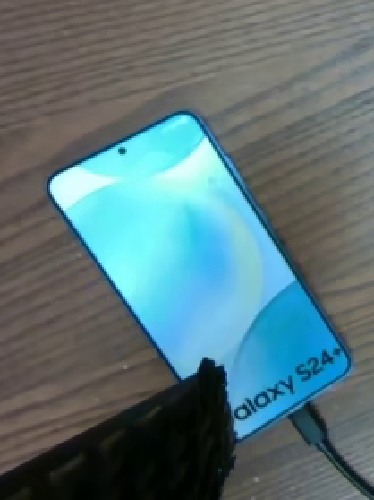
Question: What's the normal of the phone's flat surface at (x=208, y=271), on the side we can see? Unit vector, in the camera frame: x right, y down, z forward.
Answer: [-0.23, 0.13, -0.96]

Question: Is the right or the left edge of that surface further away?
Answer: Left

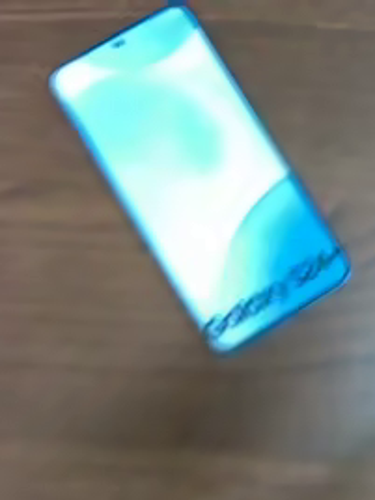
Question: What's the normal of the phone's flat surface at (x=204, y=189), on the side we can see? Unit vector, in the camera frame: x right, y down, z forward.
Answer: [-0.27, -0.18, -0.95]

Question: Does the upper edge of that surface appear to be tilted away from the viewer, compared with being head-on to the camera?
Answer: Yes

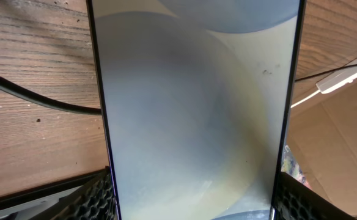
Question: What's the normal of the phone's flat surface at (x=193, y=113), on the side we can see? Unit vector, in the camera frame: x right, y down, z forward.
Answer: [-0.08, 0.29, -0.95]

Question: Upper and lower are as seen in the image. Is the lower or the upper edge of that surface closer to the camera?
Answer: Upper

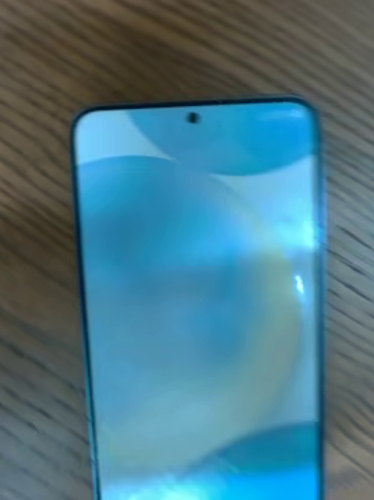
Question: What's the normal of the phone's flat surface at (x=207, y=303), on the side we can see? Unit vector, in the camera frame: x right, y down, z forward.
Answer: [-0.06, 0.13, -0.99]

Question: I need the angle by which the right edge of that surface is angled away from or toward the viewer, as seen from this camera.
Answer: Toward by 1 degree

